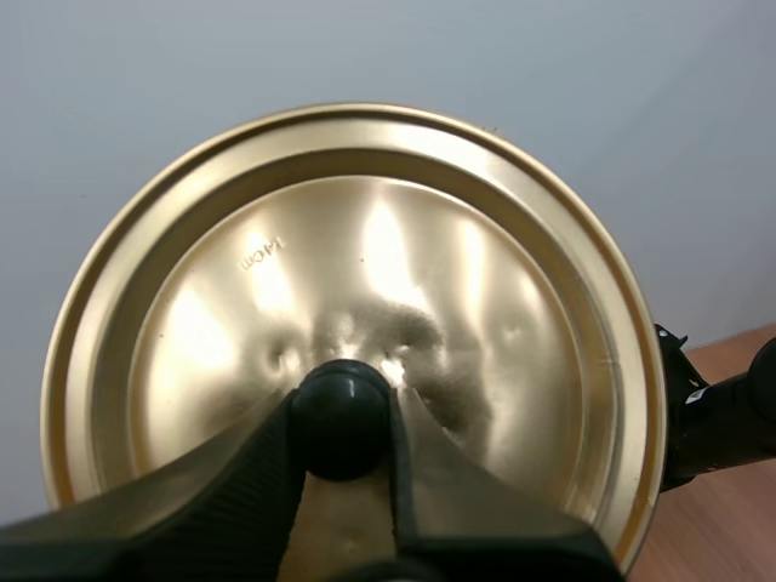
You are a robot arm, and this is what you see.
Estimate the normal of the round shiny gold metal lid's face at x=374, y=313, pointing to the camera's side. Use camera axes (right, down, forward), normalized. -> (-0.02, -0.13, -0.99)
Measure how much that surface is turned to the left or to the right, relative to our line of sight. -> to the left by 3°
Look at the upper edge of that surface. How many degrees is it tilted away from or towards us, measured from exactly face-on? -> away from us by 5°
